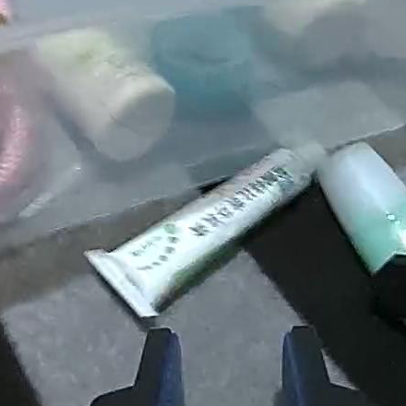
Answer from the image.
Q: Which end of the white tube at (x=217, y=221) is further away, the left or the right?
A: right
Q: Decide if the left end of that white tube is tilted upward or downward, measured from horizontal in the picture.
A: down
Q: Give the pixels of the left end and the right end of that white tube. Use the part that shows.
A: (x=113, y=296) and (x=321, y=146)
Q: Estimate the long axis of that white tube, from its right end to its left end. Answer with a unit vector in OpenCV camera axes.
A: [-0.72, 0.49, -0.49]
